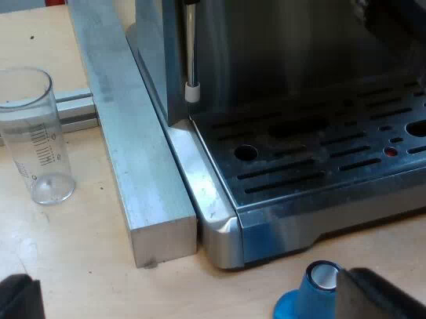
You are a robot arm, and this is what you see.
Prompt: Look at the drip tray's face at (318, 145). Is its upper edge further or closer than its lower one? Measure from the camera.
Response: Further

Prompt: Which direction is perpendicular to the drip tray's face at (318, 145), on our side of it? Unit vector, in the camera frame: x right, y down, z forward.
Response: [0.04, -0.71, -0.70]

